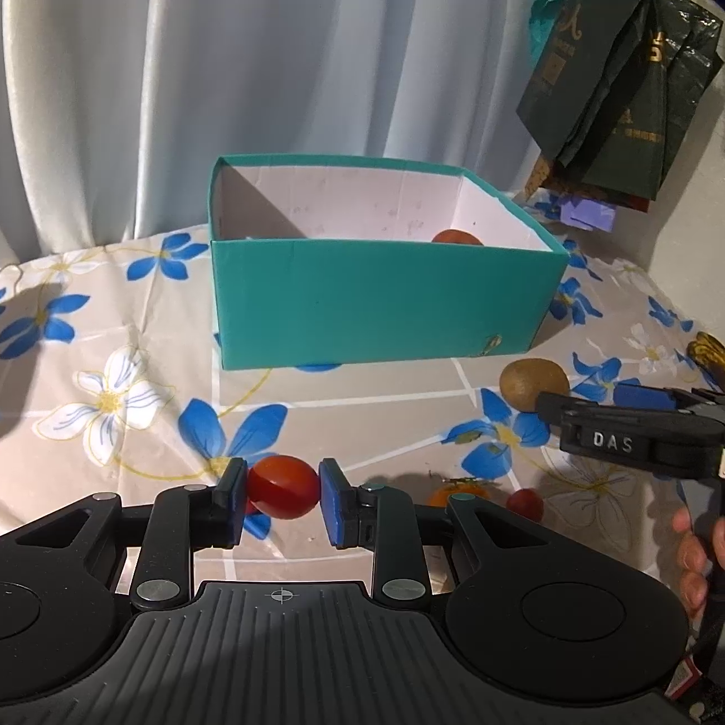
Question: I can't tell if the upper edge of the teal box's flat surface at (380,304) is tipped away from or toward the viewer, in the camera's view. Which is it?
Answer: Toward.

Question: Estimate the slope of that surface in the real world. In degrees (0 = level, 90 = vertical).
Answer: 89 deg.

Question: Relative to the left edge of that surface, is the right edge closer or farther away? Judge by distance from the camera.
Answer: Farther away.

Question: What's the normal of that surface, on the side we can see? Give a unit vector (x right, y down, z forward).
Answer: [0.24, 0.70, -0.67]

